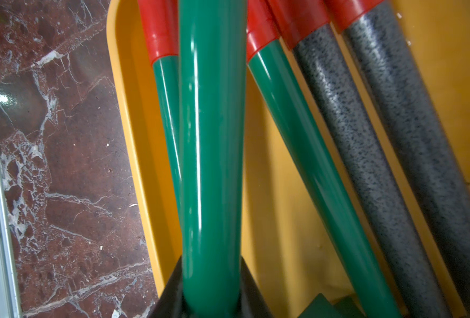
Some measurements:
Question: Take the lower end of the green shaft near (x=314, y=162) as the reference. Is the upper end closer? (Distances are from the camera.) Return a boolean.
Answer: true

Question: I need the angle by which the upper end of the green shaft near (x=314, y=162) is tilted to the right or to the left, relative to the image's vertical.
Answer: 24° to the left

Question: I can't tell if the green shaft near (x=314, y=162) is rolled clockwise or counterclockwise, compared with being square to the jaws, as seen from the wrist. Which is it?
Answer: counterclockwise

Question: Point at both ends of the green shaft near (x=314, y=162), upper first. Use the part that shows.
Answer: (x=262, y=48) and (x=385, y=317)

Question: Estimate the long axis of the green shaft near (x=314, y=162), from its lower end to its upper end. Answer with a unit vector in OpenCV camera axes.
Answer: x=-0.47, y=-0.87, z=-0.17

